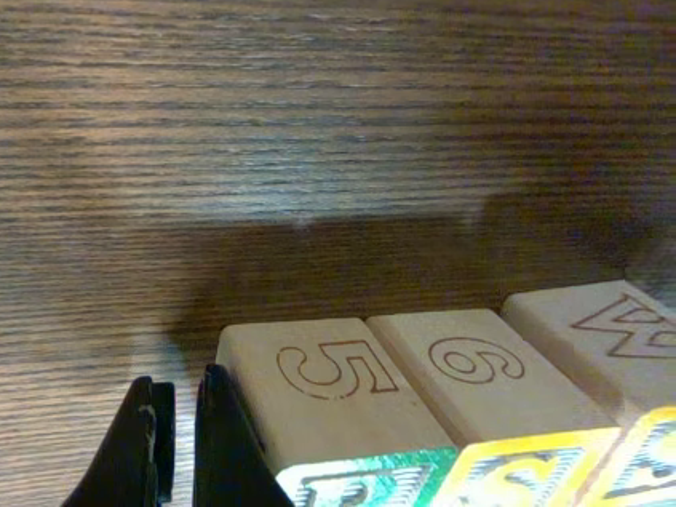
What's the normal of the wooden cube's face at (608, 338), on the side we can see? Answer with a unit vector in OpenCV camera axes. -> (0.21, -0.81, -0.54)
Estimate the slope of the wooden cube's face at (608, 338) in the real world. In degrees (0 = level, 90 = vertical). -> 87 deg
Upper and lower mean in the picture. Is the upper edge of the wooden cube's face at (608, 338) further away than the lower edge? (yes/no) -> Yes
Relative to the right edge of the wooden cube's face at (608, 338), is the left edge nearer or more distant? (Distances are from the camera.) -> Nearer
